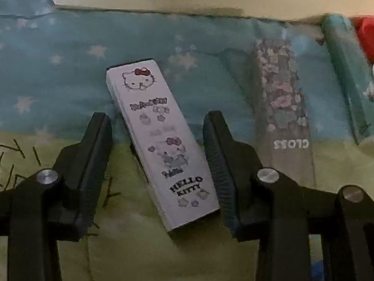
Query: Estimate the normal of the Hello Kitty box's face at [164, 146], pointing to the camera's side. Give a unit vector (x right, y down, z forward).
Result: x=0.09, y=-0.39, z=-0.92
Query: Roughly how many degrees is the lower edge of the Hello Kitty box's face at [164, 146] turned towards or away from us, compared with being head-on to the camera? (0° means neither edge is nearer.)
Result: Towards by 22 degrees.
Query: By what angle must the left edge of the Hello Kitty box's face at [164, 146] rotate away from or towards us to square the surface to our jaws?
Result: 0 degrees.
